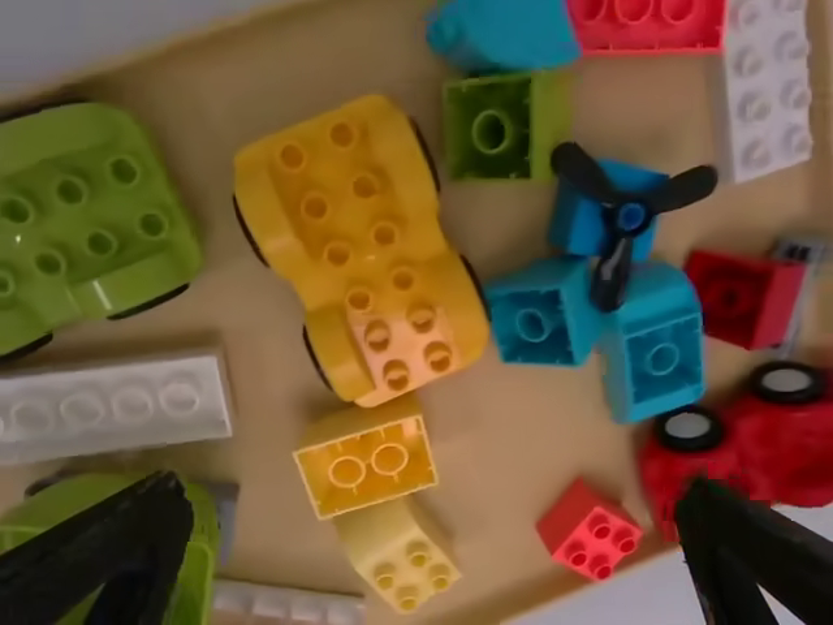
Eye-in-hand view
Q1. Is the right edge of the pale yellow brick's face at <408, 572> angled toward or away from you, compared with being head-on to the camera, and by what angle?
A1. 15° away from me

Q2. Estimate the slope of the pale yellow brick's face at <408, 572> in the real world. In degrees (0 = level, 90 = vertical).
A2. 4°

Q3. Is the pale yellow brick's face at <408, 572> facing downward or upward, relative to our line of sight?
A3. downward

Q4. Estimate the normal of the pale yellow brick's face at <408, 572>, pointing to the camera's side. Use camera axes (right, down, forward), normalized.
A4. x=0.20, y=0.28, z=-0.94

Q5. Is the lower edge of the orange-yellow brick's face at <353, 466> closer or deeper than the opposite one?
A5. deeper

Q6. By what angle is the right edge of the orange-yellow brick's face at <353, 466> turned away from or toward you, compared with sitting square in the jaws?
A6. 10° away from me

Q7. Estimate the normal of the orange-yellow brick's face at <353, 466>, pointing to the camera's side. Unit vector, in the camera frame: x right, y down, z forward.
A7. x=0.15, y=0.27, z=-0.95

